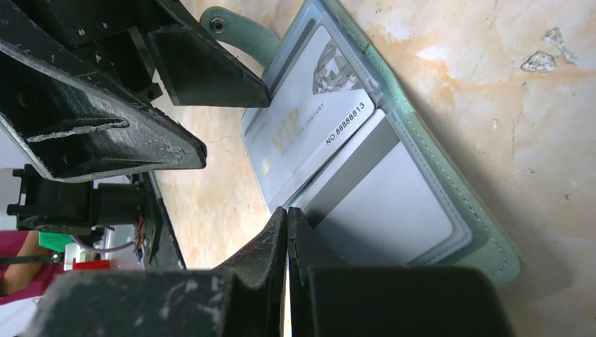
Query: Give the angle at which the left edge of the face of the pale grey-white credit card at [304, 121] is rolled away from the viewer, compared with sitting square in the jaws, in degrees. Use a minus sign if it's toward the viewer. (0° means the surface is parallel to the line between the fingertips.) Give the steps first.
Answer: Normal (right, down, forward): (-0.77, -0.08, -0.64)
Line between the fingertips: (1.00, 0.01, 0.01)
Result: 51
